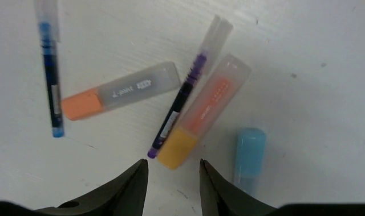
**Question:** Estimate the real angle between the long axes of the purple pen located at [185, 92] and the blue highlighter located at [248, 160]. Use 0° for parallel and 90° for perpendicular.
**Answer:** 28 degrees

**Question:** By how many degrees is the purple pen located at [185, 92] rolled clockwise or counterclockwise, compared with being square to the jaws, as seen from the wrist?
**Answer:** clockwise by 30 degrees

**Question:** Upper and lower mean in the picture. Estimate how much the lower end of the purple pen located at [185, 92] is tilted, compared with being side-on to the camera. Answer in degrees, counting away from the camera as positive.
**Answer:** 15

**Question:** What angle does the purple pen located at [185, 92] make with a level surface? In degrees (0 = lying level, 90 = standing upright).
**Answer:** 4 degrees

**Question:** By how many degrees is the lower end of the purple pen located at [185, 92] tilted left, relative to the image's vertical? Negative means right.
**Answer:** 29

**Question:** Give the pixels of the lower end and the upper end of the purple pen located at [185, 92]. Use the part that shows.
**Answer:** [149, 157] and [226, 20]

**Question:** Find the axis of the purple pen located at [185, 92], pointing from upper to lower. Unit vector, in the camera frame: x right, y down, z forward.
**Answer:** (-0.47, 0.83, 0.29)

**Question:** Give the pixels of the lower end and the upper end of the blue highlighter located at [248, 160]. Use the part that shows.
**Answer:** [243, 194] and [254, 128]

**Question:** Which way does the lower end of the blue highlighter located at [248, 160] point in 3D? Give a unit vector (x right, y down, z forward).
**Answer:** (-0.01, 0.95, 0.32)

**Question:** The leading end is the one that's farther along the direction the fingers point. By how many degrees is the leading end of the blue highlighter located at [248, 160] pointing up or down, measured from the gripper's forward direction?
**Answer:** up by 66 degrees

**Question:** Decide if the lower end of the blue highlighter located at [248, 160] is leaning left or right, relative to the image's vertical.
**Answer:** left

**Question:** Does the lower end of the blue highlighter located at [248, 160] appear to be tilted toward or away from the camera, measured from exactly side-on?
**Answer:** away

